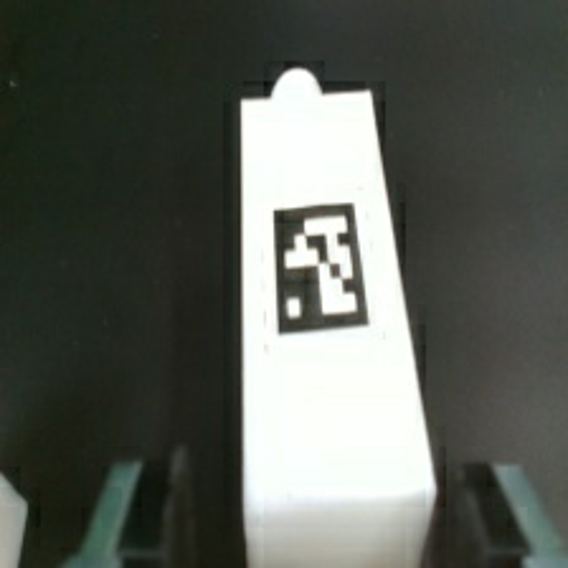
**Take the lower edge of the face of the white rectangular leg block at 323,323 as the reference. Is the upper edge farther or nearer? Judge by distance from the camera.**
Farther

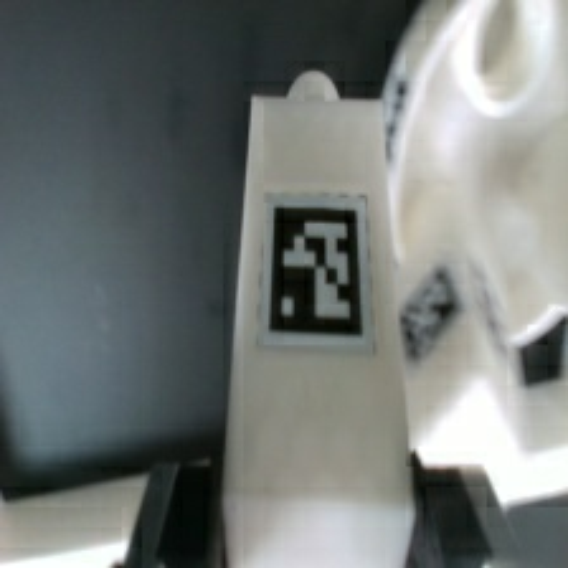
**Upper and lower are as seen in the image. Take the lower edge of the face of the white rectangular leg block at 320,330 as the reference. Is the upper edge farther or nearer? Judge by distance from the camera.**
Farther

